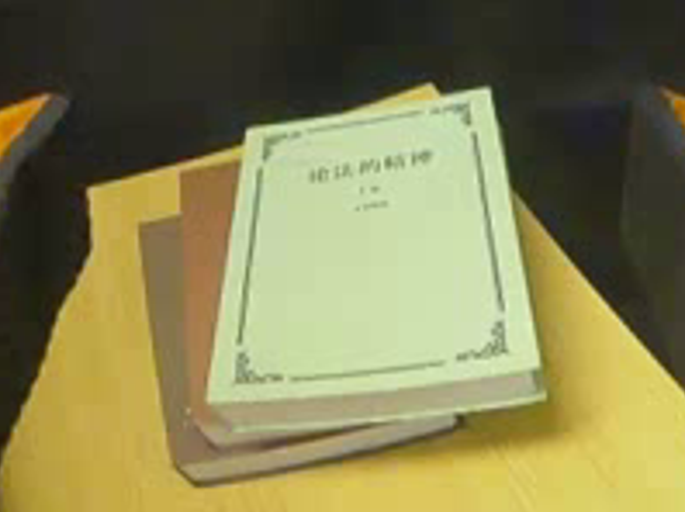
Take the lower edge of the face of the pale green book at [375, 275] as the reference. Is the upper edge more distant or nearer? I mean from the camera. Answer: More distant
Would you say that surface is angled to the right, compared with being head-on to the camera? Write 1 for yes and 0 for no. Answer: 0
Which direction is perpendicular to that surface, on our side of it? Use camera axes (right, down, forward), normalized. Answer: x=-0.33, y=-0.61, z=-0.71
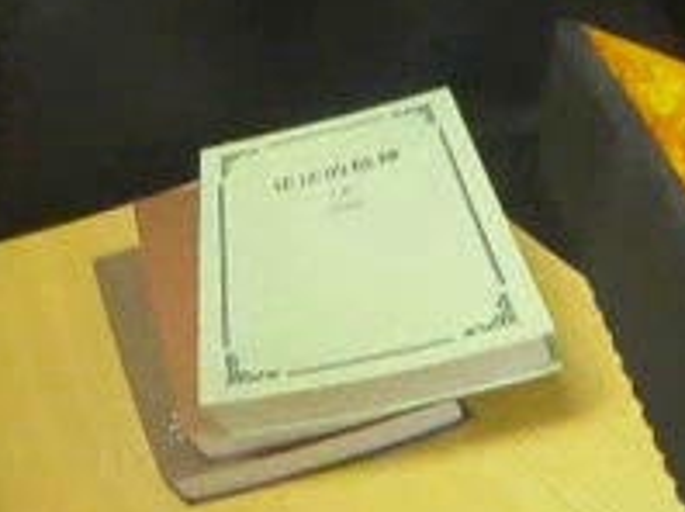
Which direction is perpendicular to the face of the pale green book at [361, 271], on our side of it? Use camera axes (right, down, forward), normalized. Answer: x=-0.35, y=-0.65, z=-0.68
